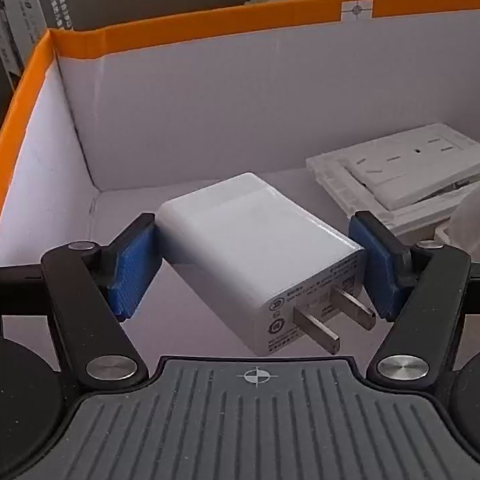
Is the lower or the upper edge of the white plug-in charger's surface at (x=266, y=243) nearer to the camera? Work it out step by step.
Normal (right, down, forward): [-0.09, -0.72, -0.69]
Result: lower
